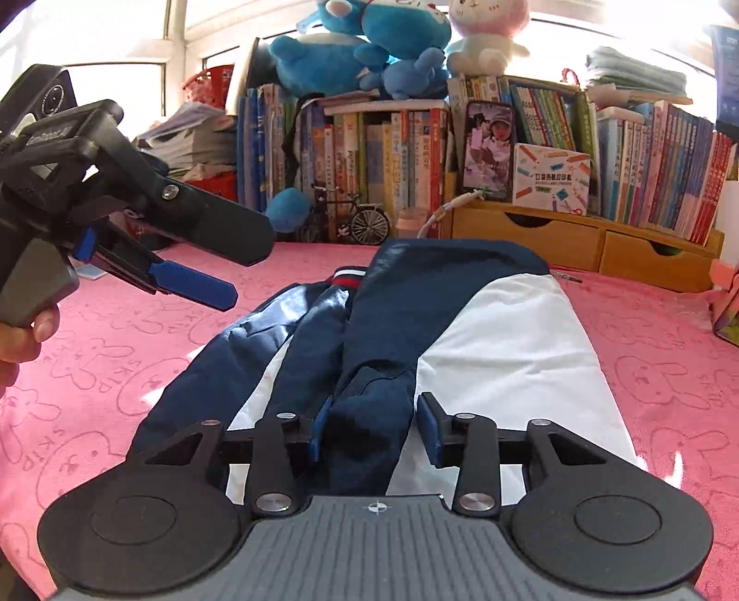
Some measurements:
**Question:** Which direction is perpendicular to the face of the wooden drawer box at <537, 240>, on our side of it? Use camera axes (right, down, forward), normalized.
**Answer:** (-0.31, 0.34, -0.89)

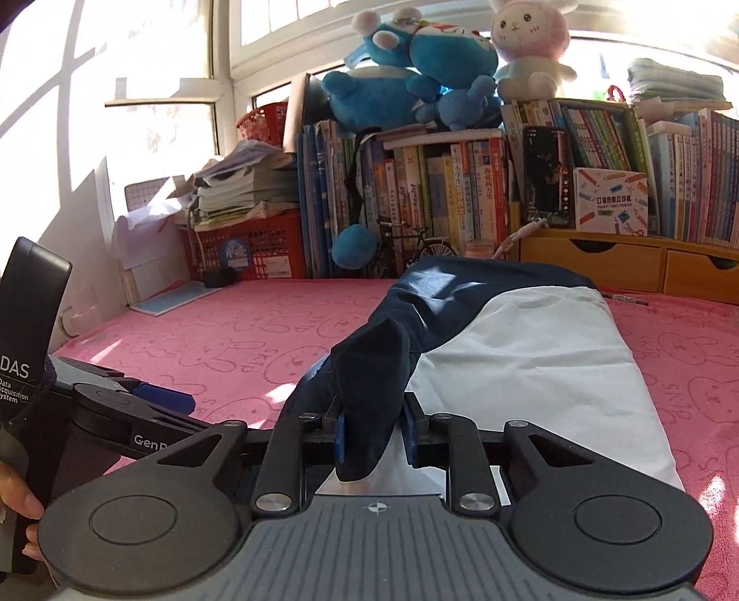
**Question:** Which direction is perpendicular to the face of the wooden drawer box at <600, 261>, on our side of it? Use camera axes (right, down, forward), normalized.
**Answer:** (-0.44, 0.27, -0.86)

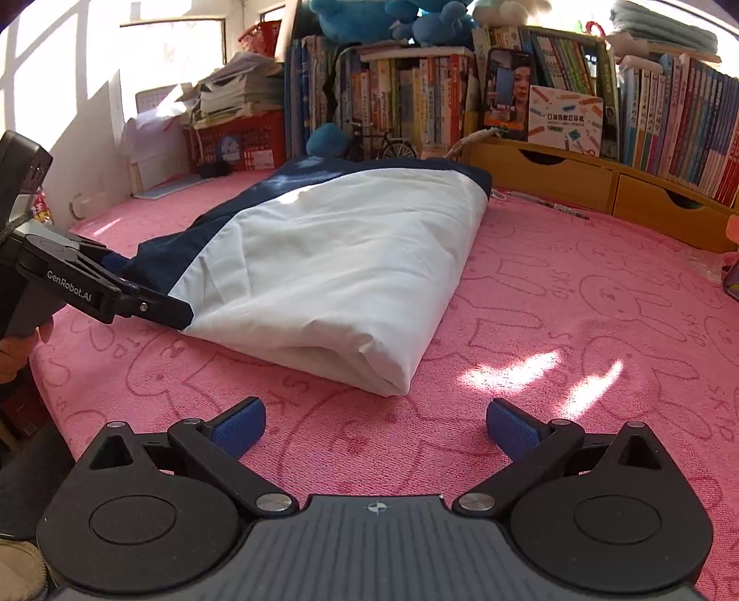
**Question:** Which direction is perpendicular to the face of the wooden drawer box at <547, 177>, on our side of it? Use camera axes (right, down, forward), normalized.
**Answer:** (-0.50, 0.41, -0.76)

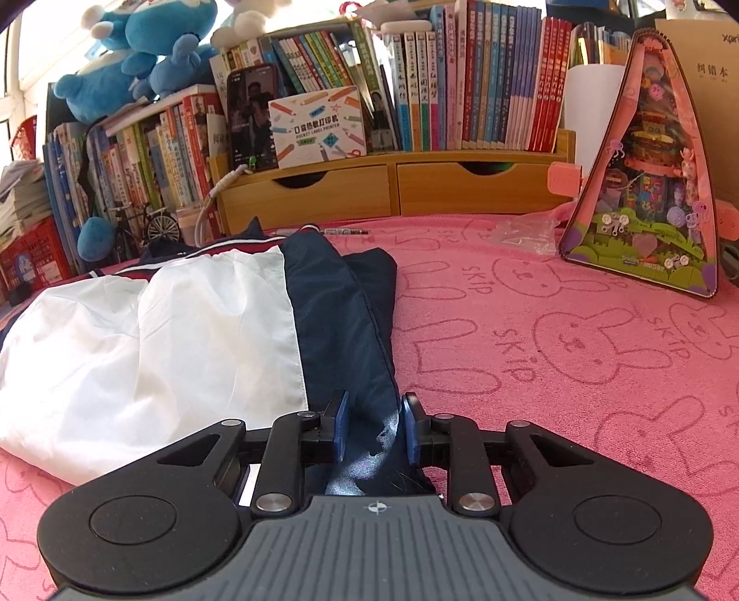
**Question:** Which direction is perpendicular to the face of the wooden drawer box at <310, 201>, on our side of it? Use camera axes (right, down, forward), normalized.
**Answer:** (-0.05, 0.45, -0.89)

